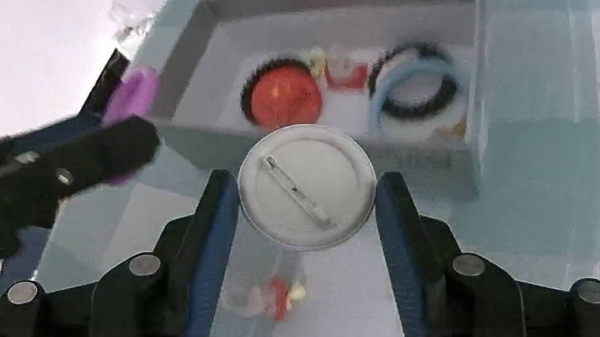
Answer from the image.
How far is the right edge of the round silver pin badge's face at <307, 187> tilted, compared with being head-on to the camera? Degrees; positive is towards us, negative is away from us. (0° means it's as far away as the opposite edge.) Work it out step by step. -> Normal (right, down, forward): (-0.03, -0.27, -0.96)
Result: 1
